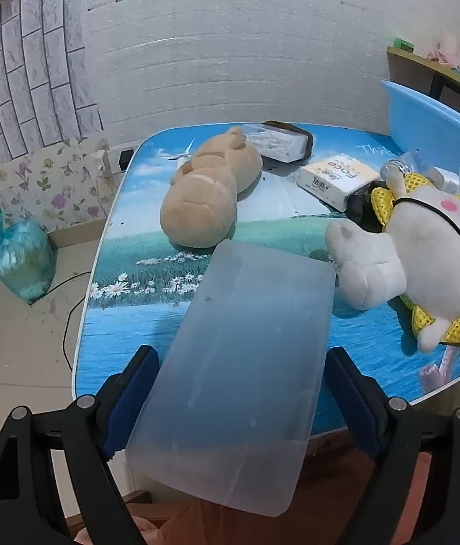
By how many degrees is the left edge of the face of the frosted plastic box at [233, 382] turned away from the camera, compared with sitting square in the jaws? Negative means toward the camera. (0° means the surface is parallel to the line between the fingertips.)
3
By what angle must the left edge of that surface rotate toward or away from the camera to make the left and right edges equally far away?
Turn it 3 degrees toward the camera.
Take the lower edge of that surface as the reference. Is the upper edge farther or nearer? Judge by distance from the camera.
Farther.
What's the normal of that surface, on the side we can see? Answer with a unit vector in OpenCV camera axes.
(-0.06, -0.66, -0.75)
